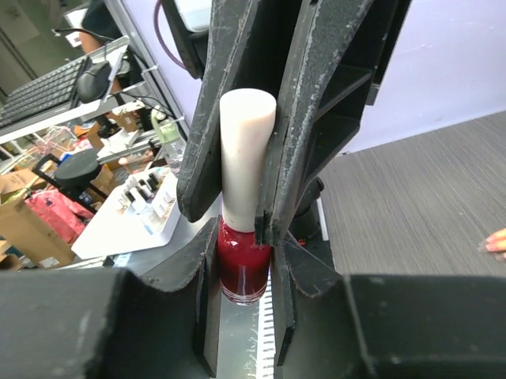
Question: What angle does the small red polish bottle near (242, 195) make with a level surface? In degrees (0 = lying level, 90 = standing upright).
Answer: 67°

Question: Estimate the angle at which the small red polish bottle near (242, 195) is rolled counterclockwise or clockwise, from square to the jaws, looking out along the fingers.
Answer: Clockwise by 2°

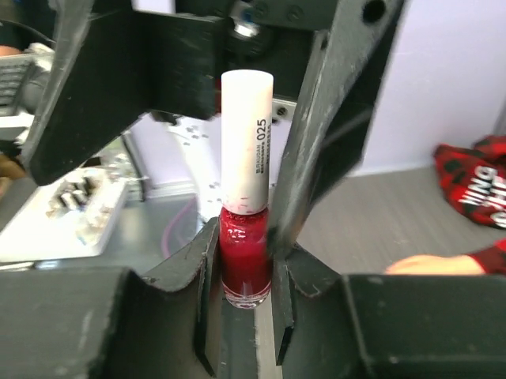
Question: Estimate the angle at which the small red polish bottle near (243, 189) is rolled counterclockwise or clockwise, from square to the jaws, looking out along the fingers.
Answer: 0°

